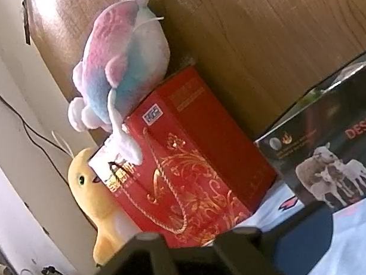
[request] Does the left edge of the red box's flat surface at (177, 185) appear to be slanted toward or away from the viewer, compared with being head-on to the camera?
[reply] Away
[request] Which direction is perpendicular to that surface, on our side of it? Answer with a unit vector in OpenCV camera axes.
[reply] [-0.49, 0.42, -0.77]
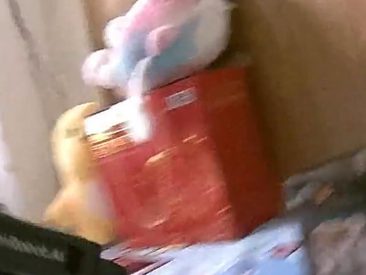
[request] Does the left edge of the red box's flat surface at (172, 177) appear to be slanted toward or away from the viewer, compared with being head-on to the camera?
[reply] Away
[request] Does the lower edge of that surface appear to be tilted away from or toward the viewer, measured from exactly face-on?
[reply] Away
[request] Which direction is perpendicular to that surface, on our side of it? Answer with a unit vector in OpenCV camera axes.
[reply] [-0.61, 0.22, -0.76]
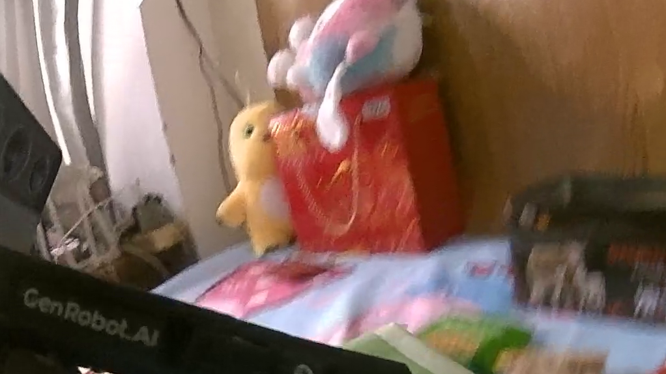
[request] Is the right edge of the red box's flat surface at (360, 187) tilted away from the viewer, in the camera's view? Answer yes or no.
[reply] No
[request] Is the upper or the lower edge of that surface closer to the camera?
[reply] Upper
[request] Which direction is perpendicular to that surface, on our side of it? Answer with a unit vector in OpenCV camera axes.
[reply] [-0.61, 0.25, -0.75]
